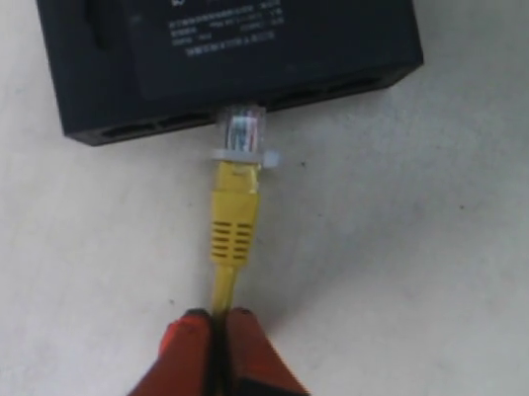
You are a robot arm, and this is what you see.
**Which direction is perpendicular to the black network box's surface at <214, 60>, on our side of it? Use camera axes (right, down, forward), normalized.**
(0.06, 0.04, -1.00)

